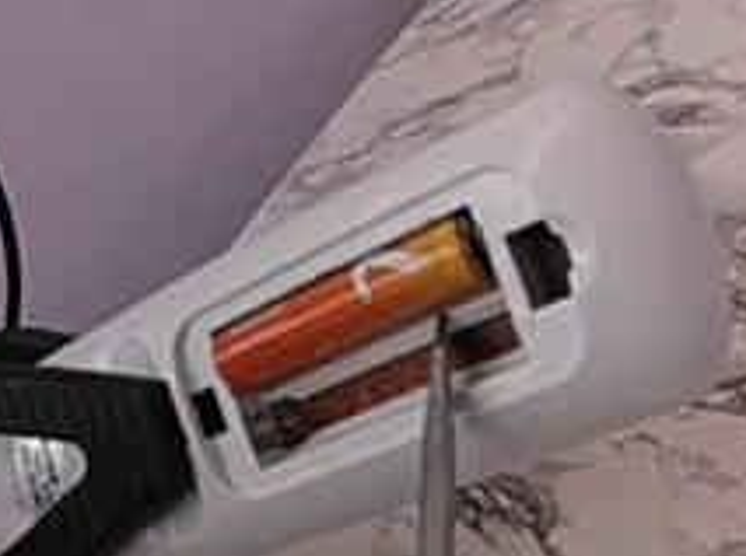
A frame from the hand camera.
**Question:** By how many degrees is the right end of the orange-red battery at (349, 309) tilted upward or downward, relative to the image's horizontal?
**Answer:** up by 25°

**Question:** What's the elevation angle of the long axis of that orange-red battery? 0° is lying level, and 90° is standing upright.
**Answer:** 2°

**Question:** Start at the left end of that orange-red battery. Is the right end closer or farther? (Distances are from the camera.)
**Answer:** closer

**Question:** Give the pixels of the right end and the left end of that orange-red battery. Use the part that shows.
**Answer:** (480, 249) and (219, 370)

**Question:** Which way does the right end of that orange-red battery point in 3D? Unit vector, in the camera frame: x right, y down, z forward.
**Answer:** (0.80, -0.38, -0.47)

